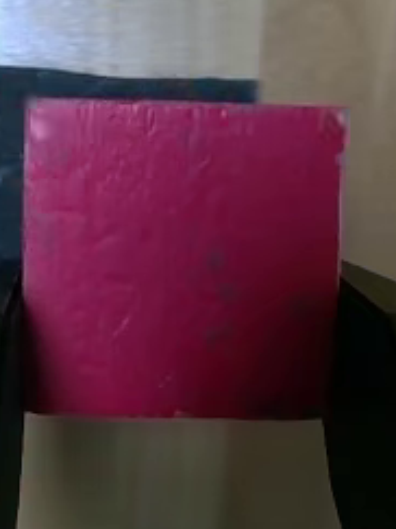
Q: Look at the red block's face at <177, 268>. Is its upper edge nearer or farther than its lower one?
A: Nearer
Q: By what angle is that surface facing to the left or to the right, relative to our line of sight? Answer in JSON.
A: {"direction": "right", "degrees": 6}
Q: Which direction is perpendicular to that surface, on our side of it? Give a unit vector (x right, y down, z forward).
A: (0.12, 0.14, -0.98)
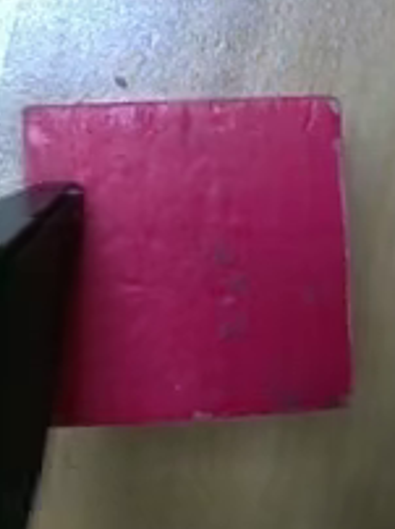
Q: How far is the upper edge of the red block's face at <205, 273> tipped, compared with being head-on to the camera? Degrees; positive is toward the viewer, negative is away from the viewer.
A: 3
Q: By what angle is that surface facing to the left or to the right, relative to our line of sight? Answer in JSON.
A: {"direction": "right", "degrees": 3}
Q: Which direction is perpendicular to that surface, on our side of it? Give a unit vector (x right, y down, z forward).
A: (0.05, 0.04, -1.00)
